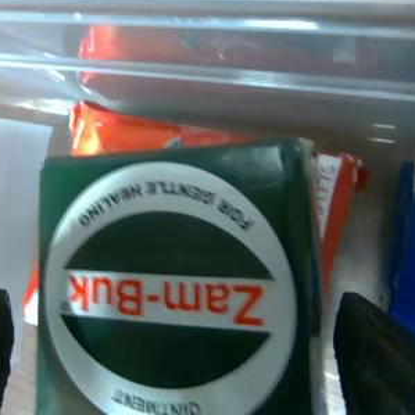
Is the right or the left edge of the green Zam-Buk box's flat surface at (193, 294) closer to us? The right edge
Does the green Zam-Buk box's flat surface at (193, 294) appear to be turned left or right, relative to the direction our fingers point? Left
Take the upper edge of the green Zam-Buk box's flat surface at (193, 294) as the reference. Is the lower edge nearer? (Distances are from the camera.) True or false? False
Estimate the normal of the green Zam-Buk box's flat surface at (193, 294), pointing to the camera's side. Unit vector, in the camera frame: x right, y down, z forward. x=-0.11, y=0.09, z=-0.99
